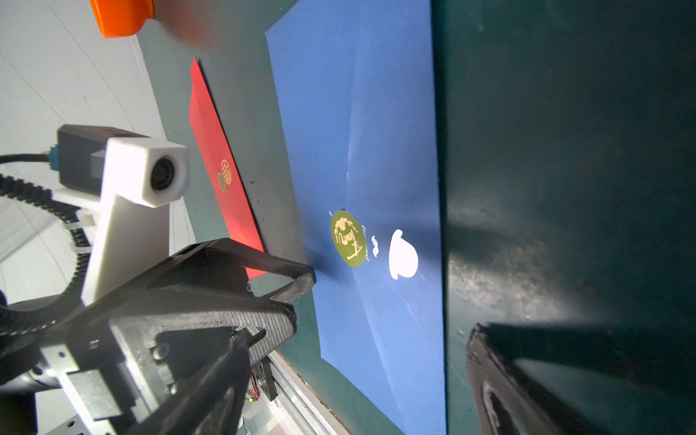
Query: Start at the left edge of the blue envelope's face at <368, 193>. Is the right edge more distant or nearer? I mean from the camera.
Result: nearer
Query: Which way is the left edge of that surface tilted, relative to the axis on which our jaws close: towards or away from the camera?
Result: away from the camera
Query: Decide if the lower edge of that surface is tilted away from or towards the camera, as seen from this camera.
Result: away from the camera
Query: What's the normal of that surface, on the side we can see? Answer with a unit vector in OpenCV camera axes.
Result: (-0.73, 0.26, -0.63)
